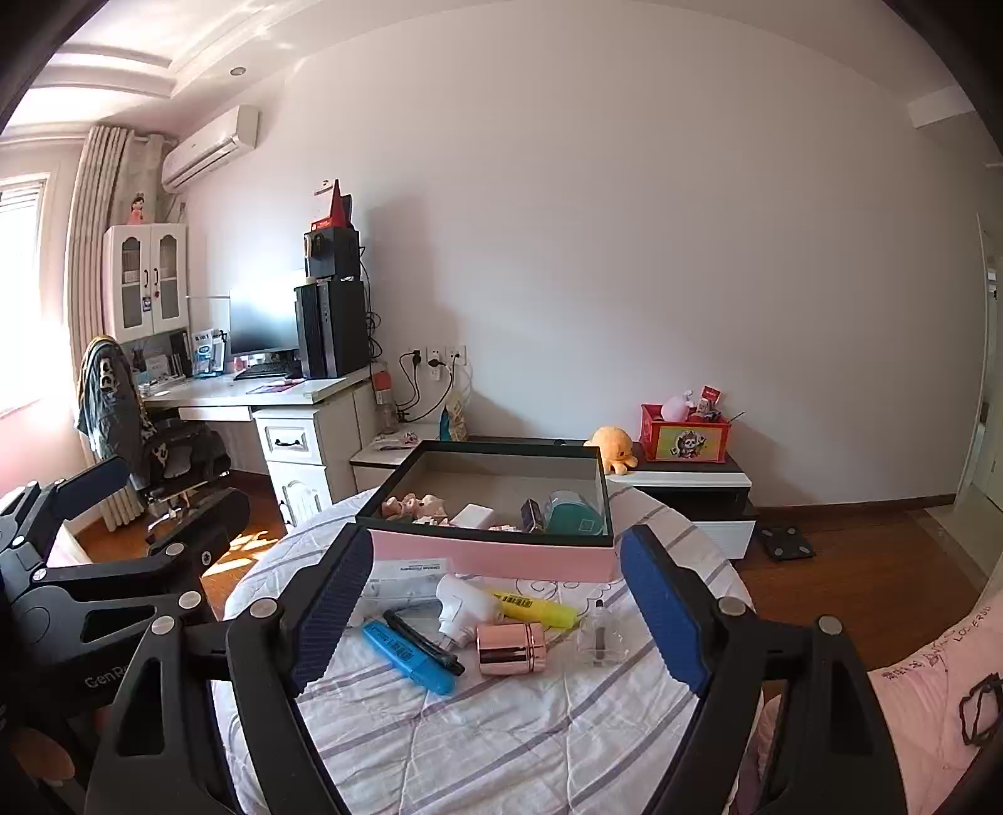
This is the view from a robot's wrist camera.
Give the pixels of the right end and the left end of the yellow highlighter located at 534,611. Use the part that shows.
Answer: 579,621 and 489,599
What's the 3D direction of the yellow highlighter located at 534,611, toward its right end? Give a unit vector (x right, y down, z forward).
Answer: (0.92, 0.09, -0.38)
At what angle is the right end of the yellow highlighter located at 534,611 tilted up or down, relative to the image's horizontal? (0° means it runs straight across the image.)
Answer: down by 14 degrees
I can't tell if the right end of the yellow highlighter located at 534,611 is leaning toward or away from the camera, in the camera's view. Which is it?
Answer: toward the camera
